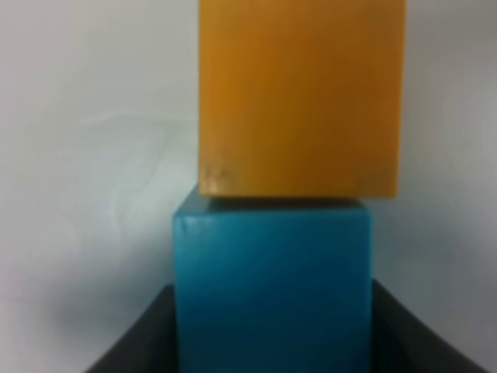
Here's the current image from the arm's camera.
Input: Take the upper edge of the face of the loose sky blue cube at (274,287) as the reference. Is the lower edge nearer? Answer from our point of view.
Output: No.
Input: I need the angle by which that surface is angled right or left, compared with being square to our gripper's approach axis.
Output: 3° left.
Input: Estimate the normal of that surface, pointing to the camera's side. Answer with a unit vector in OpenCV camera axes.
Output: x=-0.02, y=0.15, z=-0.99
